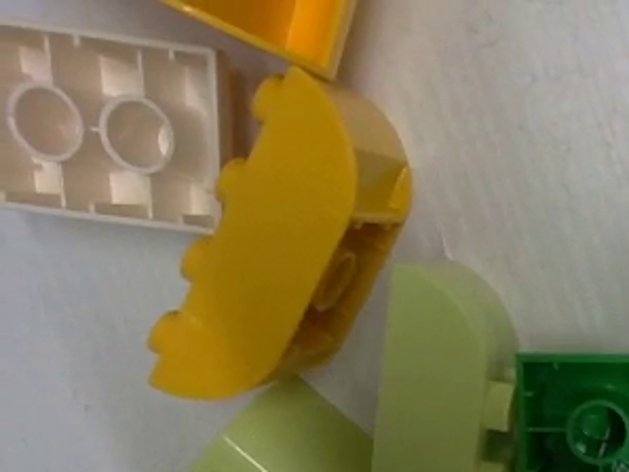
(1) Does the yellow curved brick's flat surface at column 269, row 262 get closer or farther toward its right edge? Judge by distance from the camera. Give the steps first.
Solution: Normal (right, down, forward): [-0.39, 0.01, -0.92]
Result: Closer
